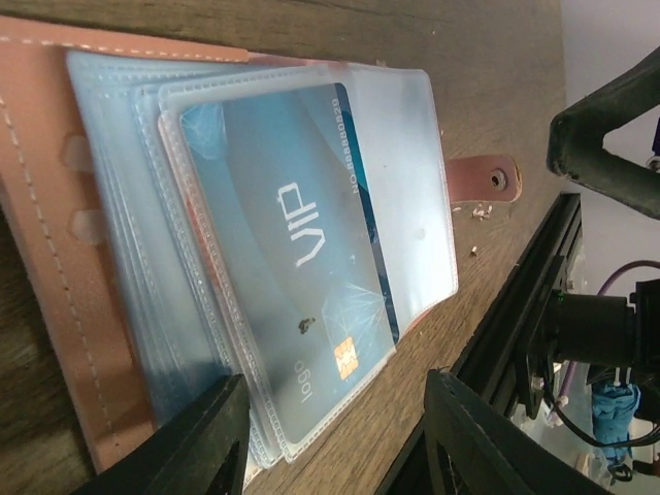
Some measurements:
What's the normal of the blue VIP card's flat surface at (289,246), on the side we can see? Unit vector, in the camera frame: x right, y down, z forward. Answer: x=0.75, y=0.01, z=-0.66
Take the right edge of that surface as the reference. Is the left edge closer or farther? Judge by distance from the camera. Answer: closer
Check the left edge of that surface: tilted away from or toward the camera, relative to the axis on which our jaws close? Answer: toward
